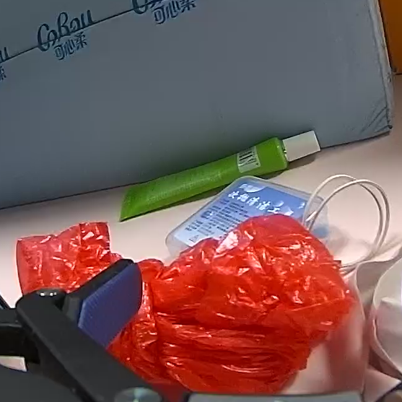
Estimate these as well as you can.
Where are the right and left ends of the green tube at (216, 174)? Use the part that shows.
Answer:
(317, 139) and (116, 208)
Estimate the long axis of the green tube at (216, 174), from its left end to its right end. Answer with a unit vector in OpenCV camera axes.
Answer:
(0.91, -0.30, -0.29)
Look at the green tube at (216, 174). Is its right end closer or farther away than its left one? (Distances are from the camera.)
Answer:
Closer.
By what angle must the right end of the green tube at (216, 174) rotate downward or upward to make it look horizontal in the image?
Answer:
Turn it 19 deg down.
